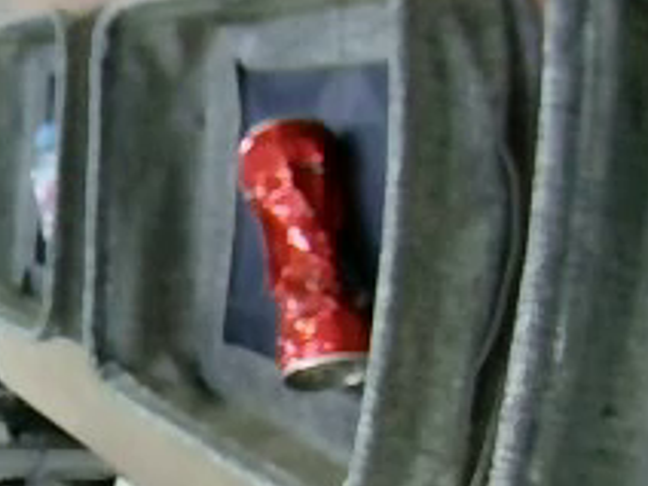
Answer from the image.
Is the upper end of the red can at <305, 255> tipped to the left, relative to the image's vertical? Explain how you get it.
Ends: upper <275, 121>; lower <330, 390>
Result: Yes.

